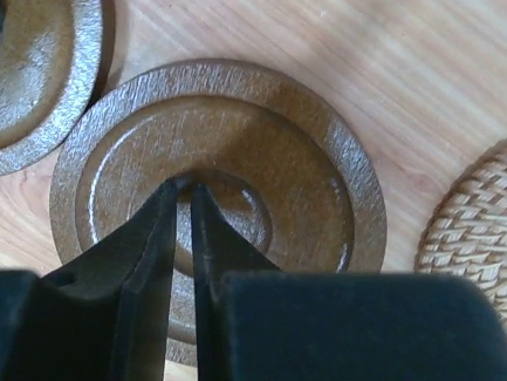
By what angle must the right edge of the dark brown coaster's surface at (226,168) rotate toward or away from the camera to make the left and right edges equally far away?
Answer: Turn it 7° away from the camera.
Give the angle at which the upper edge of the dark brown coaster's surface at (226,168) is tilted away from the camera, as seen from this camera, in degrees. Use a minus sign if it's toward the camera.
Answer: -20
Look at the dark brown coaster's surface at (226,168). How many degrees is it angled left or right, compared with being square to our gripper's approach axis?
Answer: 12° left.
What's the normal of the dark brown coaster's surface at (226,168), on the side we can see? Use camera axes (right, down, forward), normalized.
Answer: x=-0.07, y=0.39, z=-0.92
